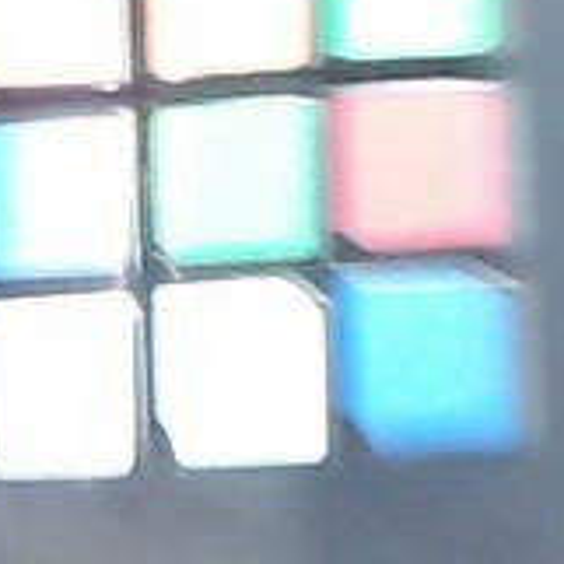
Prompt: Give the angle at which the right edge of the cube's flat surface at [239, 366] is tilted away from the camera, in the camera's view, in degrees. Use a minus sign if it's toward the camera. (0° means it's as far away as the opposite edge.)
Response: -7

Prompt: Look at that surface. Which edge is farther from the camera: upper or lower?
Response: lower

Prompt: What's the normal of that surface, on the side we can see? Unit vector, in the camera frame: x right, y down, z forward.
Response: [-0.09, 0.30, -0.95]

